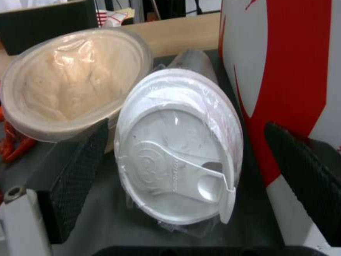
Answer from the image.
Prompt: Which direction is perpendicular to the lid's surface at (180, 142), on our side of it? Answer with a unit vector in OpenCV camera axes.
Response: (-0.15, 0.42, -0.90)

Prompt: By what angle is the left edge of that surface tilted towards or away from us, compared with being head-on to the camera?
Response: away by 6 deg

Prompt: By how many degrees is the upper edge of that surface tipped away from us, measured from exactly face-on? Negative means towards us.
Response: -28

